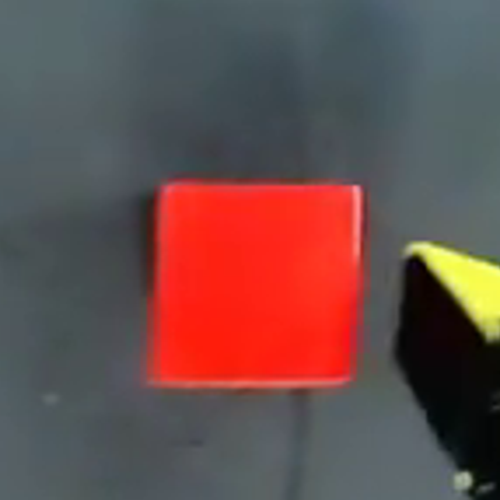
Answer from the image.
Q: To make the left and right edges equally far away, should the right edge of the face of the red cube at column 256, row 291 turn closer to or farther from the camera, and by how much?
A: turn it 7 deg closer to the camera
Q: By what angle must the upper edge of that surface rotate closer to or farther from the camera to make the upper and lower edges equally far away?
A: turn it 7 deg farther from the camera
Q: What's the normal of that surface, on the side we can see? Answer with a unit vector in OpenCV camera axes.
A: [0.11, 0.07, -0.99]
